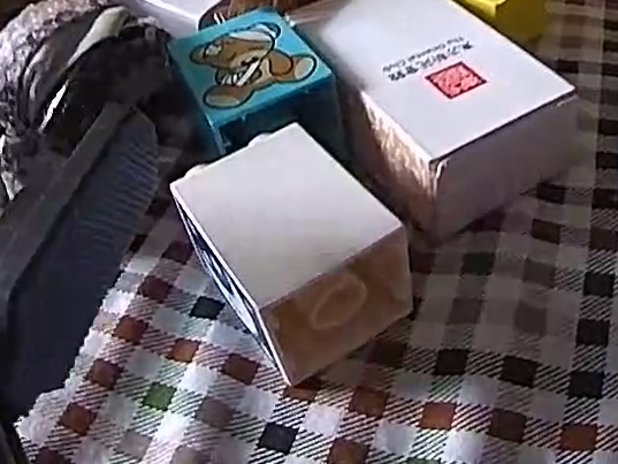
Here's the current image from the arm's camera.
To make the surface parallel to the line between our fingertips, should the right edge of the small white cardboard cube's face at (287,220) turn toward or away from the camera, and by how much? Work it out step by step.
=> Normal (right, down, forward): (-0.14, -0.62, -0.77)
Line between the fingertips: (0.99, 0.03, -0.10)
Result: Turn it away from the camera by 4 deg
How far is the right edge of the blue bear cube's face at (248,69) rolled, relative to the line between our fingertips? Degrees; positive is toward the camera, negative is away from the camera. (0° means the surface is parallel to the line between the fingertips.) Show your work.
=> Normal (right, down, forward): (-0.16, -0.62, -0.77)
Line between the fingertips: (0.99, 0.03, -0.10)
Result: 5
